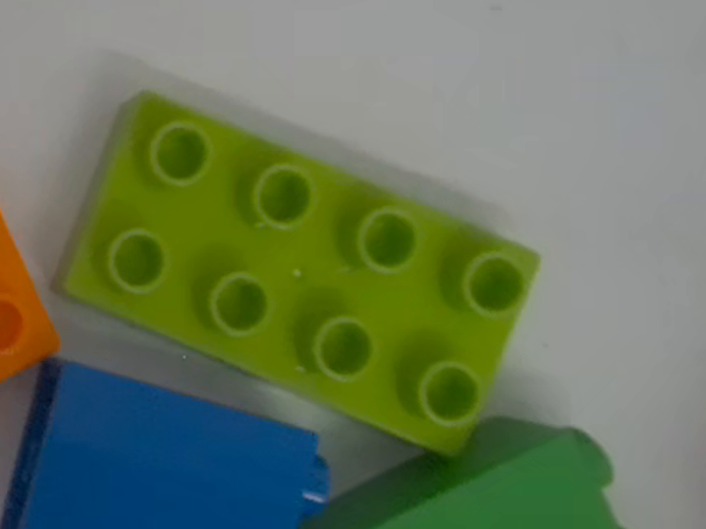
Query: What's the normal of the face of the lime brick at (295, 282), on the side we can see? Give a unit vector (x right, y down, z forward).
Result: [0.46, -0.03, -0.89]
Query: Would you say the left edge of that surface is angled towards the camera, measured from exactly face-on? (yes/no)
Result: yes
